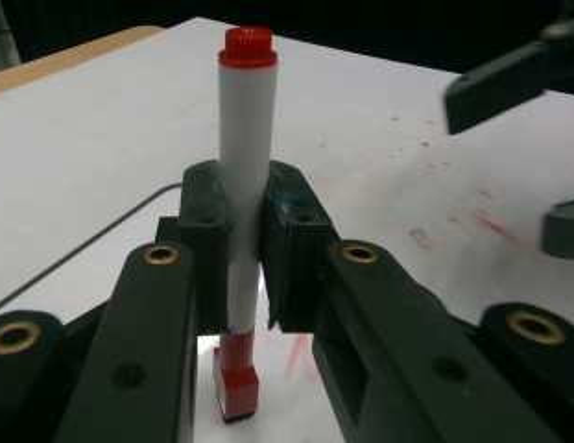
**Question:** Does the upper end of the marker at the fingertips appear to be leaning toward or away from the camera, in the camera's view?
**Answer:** Toward the camera.

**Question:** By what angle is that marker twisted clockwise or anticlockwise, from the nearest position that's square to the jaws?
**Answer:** 0 degrees.

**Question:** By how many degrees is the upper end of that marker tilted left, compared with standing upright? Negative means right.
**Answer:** 1

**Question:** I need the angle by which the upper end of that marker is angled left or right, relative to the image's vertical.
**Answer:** 2 degrees right.

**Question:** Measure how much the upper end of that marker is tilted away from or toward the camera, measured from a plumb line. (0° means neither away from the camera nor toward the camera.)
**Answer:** 14 degrees away from the camera.

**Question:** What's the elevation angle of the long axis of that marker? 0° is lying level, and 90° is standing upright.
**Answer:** 76 degrees.

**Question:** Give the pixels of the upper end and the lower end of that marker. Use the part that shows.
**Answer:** (251, 28) and (236, 422)

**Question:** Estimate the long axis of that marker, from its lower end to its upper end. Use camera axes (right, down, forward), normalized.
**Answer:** [0.08, -0.89, -0.46]

